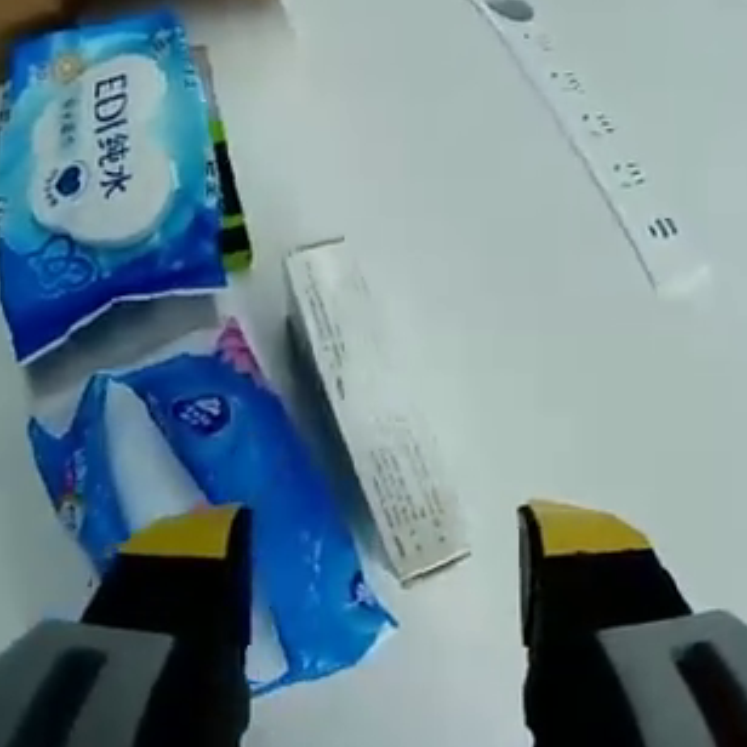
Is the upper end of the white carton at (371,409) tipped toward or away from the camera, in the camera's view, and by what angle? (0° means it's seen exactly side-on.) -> Away from the camera by 7 degrees
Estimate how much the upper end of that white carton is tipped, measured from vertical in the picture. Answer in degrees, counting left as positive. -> 22
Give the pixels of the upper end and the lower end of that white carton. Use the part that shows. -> (308,246) and (438,569)
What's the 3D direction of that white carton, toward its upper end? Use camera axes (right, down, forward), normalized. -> x=-0.37, y=-0.91, z=0.17
